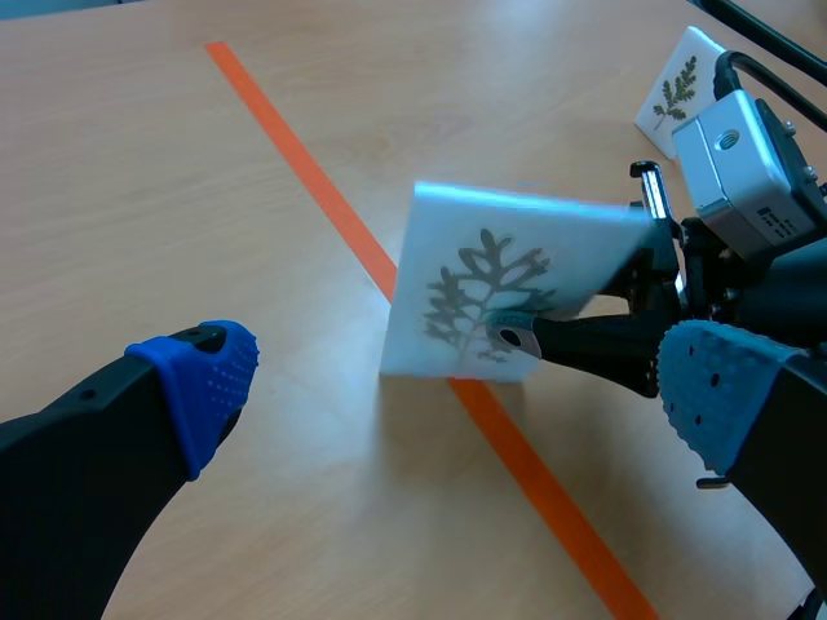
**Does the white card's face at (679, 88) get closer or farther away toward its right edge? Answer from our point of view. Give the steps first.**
Normal (right, down, forward): [-0.88, 0.13, -0.45]
Result: closer

